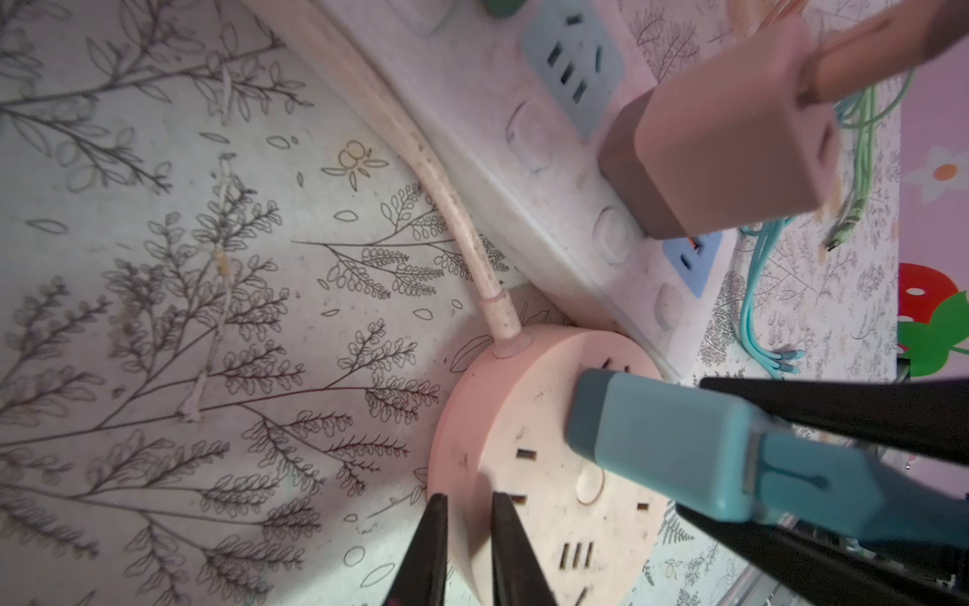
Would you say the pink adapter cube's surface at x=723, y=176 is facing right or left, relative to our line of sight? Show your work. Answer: Normal (right, down, forward): (-0.47, 0.82, -0.31)
Result: Left.
